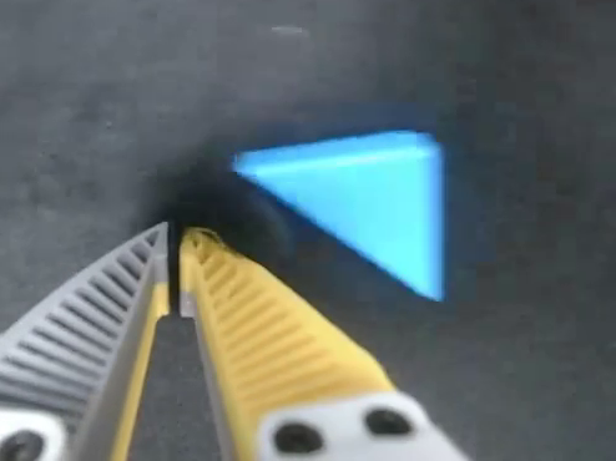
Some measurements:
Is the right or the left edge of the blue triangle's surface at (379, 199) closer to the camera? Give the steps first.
Normal (right, down, forward): (0.08, 0.54, -0.83)
Result: the left edge
